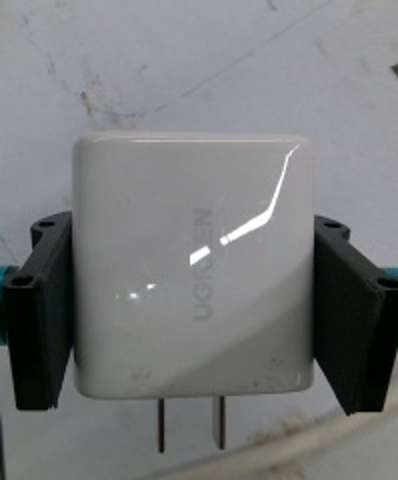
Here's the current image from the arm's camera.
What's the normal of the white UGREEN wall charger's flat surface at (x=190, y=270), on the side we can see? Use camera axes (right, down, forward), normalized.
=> (0.20, 0.02, -0.98)
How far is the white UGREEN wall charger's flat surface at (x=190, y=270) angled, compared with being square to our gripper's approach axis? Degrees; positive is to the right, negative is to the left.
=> 5
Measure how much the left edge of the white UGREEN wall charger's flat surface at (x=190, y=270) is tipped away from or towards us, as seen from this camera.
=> 10 degrees towards.
